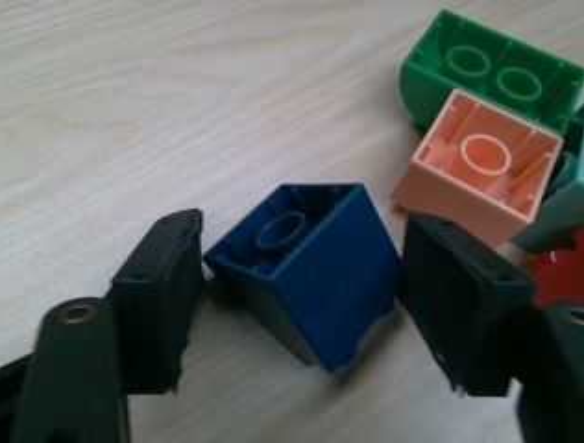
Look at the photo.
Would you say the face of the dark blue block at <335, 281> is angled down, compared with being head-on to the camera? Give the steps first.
Normal (right, down, forward): x=0.61, y=0.11, z=-0.78
Result: Yes
